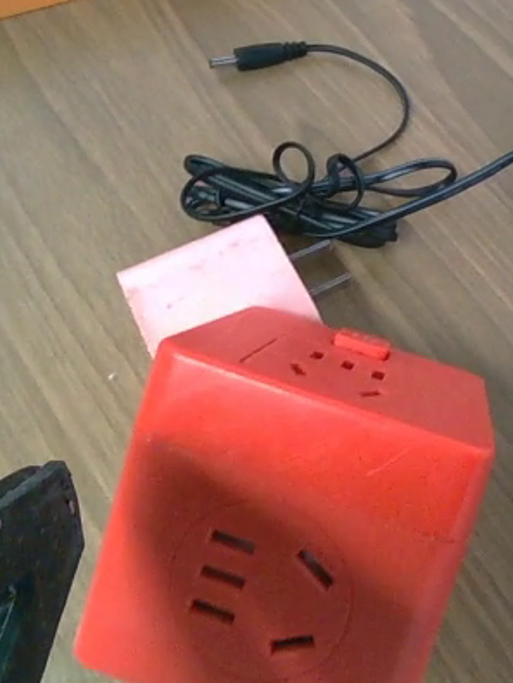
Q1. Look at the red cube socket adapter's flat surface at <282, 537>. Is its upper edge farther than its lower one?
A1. No.

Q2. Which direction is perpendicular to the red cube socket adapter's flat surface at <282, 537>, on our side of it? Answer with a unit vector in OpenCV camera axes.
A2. [-0.23, 0.17, -0.96]

